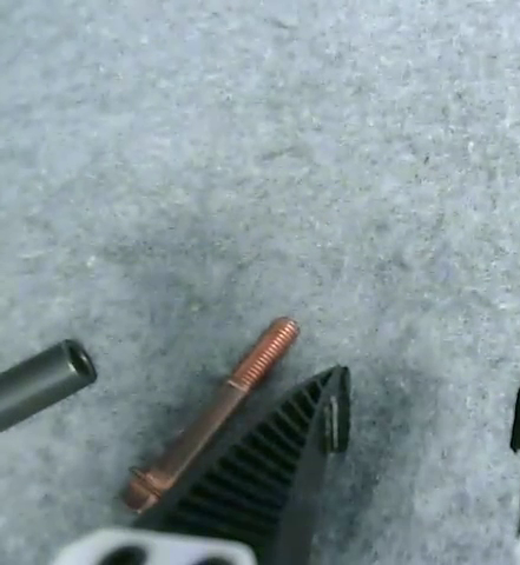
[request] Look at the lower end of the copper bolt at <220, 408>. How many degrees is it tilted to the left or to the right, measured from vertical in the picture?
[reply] Left by 40 degrees
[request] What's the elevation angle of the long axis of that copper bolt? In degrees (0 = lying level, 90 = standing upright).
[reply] 2 degrees
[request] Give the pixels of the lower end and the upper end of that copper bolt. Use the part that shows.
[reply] <135, 511> and <293, 321>
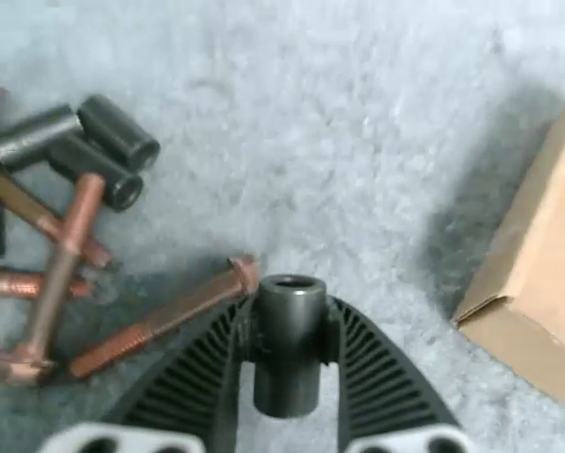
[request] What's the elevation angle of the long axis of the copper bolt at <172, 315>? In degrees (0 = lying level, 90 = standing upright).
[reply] 3 degrees
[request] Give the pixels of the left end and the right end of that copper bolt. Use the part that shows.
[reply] <69, 372> and <259, 266>
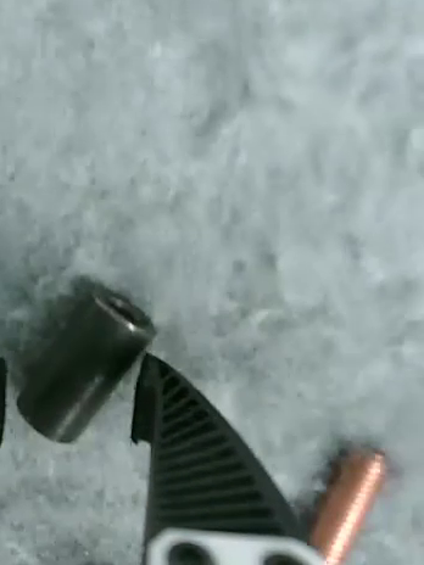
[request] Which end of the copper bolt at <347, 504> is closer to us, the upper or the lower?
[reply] Upper
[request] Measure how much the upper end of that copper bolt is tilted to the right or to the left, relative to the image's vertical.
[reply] Right by 25 degrees
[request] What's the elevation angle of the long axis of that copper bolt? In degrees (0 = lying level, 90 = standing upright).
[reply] 4 degrees
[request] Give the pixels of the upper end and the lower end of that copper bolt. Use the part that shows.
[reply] <372, 449> and <320, 561>
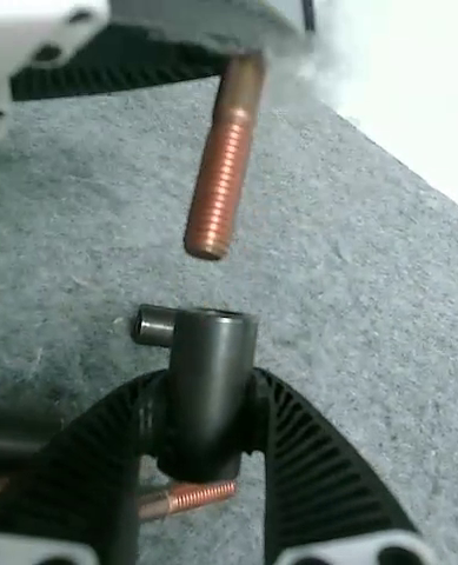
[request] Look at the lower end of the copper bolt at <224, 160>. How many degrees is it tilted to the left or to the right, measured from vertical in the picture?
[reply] Left by 12 degrees
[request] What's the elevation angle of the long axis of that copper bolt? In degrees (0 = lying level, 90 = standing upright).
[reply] 40 degrees
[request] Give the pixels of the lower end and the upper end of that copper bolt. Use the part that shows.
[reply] <204, 259> and <247, 52>
